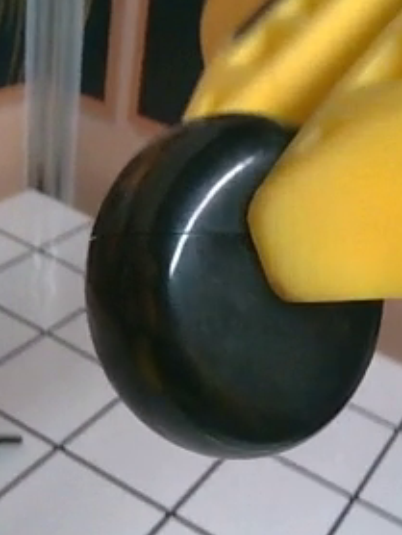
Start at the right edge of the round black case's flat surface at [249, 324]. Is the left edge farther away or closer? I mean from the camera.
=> closer
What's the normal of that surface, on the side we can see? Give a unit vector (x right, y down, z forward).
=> x=0.52, y=0.03, z=-0.85
